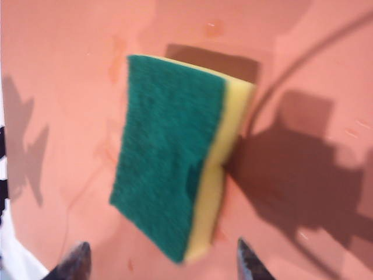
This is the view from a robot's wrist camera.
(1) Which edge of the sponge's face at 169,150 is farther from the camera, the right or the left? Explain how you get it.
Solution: Normal (right, down, forward): x=-0.64, y=0.08, z=-0.76
Result: Left.
